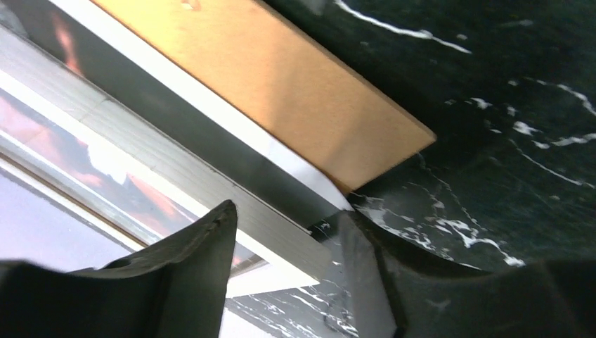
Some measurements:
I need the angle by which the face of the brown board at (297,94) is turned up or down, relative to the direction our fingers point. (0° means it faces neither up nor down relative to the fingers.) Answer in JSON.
{"direction": "none", "degrees": 0}

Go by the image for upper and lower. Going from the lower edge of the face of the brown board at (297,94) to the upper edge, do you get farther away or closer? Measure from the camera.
closer

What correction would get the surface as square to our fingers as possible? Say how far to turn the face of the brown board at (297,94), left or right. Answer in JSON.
{"turn": "right", "degrees": 22}

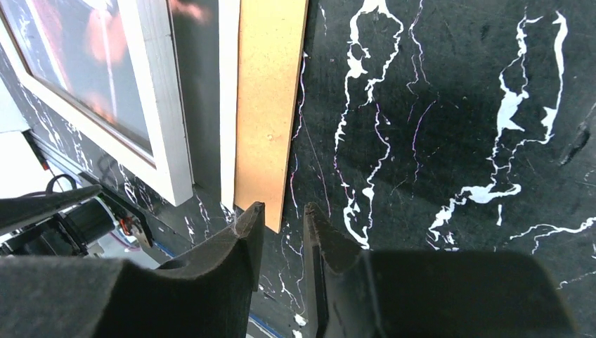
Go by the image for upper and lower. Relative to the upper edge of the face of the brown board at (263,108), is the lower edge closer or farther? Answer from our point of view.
farther

